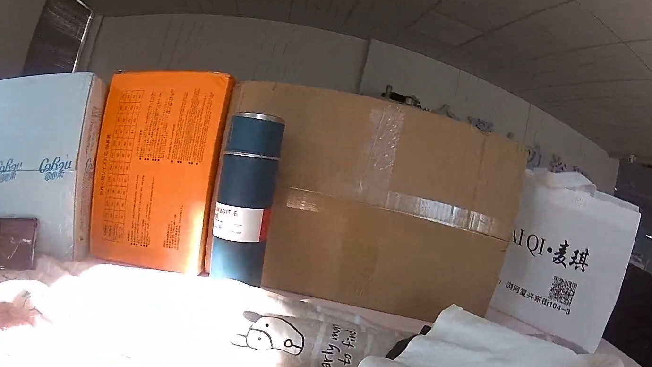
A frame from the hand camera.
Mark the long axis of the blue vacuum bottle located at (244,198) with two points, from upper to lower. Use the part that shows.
(256,113) and (237,284)
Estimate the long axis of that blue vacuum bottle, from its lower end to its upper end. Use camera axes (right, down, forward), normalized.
[0.14, -0.99, -0.02]
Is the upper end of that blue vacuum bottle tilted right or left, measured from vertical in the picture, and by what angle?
right by 6 degrees
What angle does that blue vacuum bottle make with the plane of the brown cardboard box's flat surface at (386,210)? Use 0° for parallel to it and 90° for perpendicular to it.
1 degree
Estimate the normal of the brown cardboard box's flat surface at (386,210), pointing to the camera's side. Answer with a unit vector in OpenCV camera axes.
[-0.07, 0.00, -1.00]
